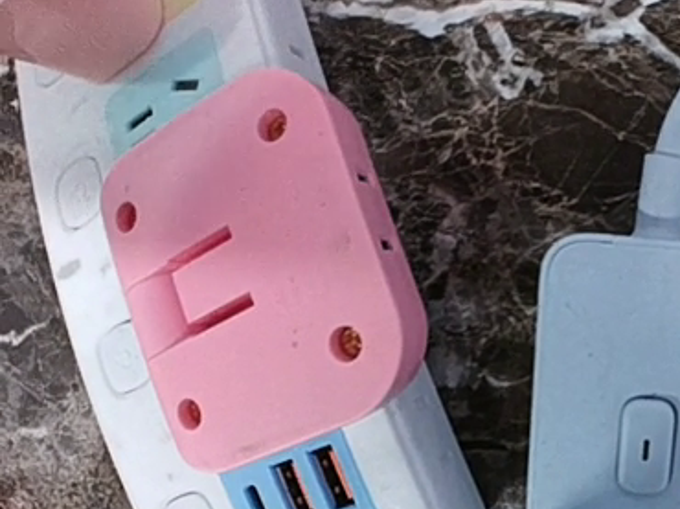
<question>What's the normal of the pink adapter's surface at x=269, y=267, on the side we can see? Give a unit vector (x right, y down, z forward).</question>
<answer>[-0.41, -0.04, -0.91]</answer>
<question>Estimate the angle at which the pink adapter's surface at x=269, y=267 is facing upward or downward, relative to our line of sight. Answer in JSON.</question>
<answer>{"direction": "up", "degrees": 1}</answer>
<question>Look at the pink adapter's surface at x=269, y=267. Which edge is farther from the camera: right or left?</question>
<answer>left</answer>
